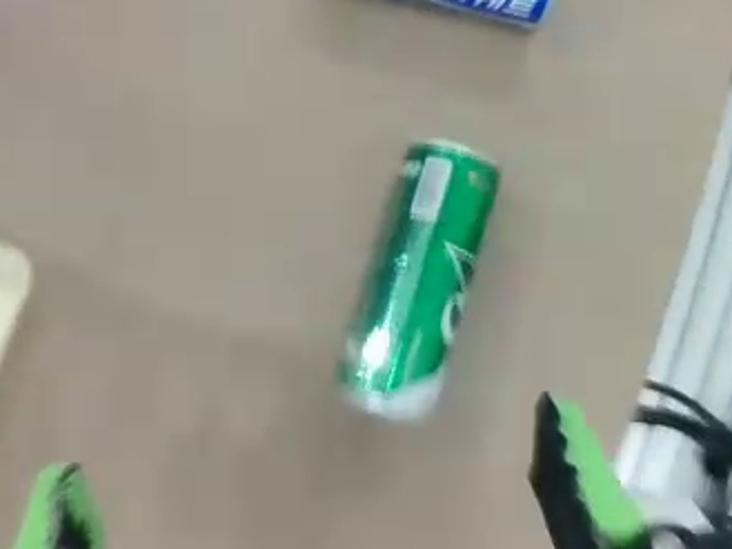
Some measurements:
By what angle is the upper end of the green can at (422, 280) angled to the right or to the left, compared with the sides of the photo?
right by 17 degrees

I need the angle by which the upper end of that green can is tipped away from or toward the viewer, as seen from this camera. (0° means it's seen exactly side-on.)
away by 5 degrees

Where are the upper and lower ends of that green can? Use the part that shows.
(463, 145) and (380, 413)

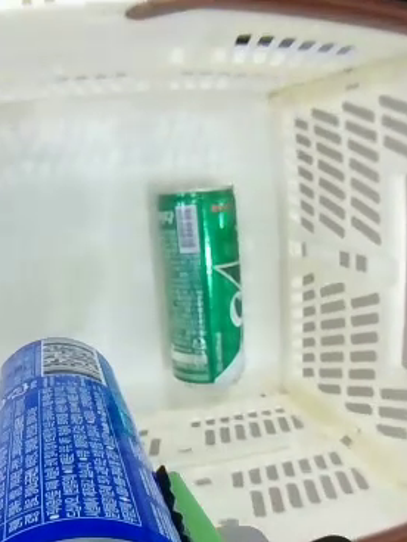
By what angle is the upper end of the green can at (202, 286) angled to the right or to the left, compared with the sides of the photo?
left by 4 degrees

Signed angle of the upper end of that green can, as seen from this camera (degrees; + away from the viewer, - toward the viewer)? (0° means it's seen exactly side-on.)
-11

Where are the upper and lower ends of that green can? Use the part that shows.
(194, 190) and (207, 383)

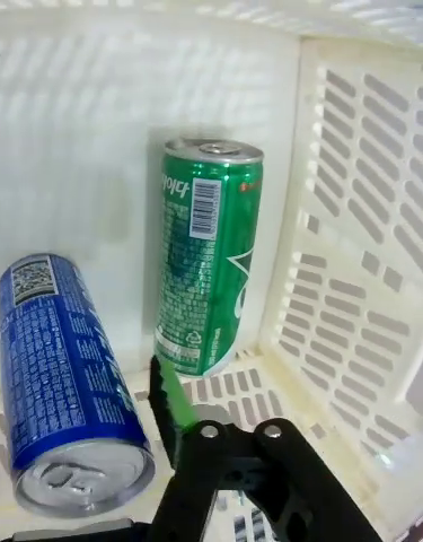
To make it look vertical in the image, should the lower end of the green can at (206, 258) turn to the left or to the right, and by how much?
turn it right by 7 degrees

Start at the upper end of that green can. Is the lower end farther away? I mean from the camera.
yes

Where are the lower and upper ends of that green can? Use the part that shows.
(188, 377) and (217, 139)

